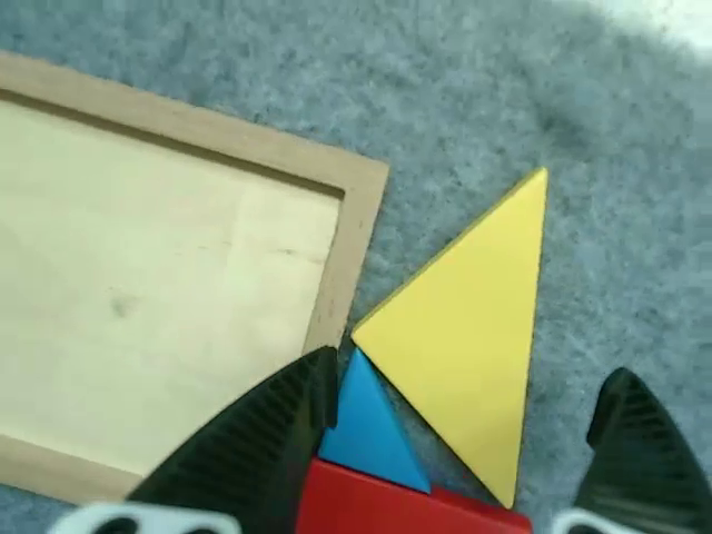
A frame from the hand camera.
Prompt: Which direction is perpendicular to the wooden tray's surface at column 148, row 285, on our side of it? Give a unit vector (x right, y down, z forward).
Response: (-0.08, 0.14, -0.99)

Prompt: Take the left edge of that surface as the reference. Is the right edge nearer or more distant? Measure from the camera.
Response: nearer

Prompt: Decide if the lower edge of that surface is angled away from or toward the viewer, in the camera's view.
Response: away from the viewer

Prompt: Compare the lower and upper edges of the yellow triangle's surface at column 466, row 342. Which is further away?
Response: the lower edge

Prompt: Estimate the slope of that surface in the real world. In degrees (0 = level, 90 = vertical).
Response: 2 deg

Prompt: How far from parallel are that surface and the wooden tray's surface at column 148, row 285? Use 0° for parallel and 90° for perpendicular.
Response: 2 deg

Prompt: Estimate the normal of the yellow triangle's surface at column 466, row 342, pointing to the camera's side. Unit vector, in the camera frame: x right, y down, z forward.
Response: (-0.05, 0.16, -0.99)

